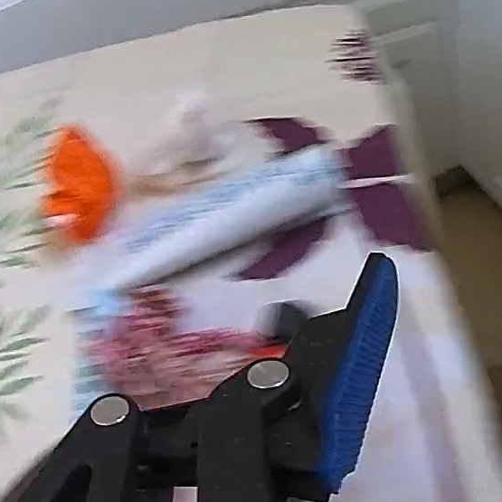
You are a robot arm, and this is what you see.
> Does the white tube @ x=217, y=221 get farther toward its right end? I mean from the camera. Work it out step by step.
Ends: right x=342, y=165; left x=95, y=278
Axis, left to right (right, down, forward): (0.89, -0.41, -0.19)
Result: No.
